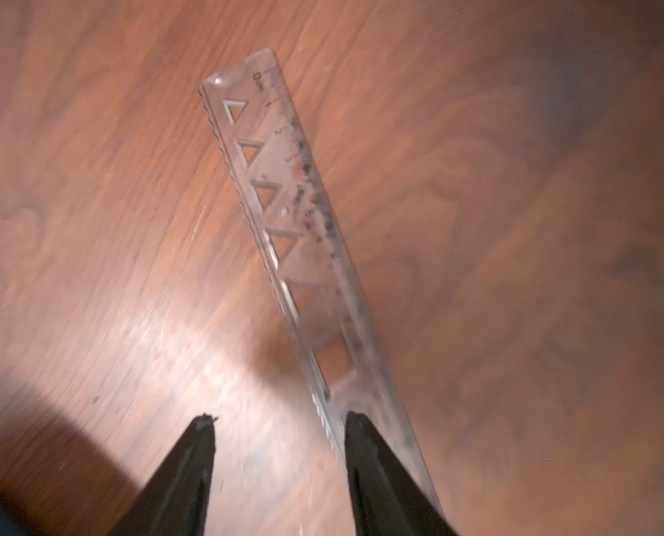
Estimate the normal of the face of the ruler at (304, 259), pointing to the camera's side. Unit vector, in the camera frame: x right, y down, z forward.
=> x=0.06, y=0.13, z=-0.99
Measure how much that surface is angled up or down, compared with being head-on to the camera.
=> 6 degrees down.
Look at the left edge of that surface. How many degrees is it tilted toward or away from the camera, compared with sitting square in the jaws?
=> 5 degrees away.
